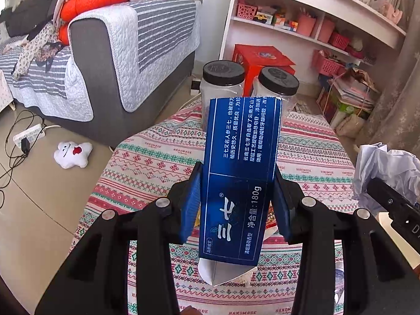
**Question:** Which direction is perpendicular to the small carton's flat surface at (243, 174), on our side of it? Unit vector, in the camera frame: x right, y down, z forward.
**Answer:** x=-0.31, y=0.08, z=-0.95

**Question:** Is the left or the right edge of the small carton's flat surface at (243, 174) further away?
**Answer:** The left edge

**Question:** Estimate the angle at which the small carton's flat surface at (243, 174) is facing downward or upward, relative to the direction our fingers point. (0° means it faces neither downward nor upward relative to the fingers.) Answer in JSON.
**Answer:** {"direction": "up", "degrees": 22}

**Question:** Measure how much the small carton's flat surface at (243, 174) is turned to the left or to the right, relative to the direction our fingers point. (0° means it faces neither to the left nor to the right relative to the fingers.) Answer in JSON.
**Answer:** {"direction": "left", "degrees": 12}

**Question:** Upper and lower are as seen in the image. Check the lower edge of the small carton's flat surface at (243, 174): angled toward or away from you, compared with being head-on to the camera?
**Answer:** Away

